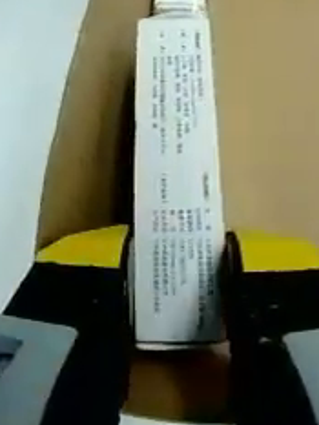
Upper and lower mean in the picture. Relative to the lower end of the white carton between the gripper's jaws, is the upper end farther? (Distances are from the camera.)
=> yes
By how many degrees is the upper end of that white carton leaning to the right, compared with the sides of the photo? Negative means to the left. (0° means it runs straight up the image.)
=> -1
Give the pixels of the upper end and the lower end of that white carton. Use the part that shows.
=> (x=174, y=15) and (x=180, y=347)
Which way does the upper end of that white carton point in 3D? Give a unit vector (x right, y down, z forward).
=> x=0.00, y=-0.99, z=0.12
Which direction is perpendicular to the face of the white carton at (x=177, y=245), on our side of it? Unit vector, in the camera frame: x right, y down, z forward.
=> x=-0.04, y=-0.14, z=-0.99
